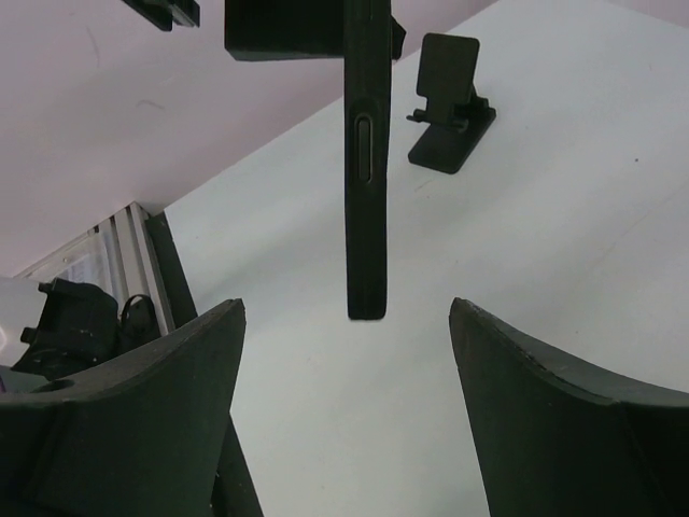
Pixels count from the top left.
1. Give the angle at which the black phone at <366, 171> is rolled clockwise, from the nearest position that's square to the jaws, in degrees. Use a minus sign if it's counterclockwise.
1
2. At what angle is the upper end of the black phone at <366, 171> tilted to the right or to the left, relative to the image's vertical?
Right by 1°.
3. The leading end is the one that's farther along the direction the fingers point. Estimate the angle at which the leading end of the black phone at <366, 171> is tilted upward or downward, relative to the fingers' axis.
Up by 48°.
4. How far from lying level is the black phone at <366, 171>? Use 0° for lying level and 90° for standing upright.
40°.
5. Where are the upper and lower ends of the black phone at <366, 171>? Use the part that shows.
<367, 0> and <364, 319>
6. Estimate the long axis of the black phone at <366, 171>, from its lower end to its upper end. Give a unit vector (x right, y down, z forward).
x=0.00, y=-0.99, z=-0.14
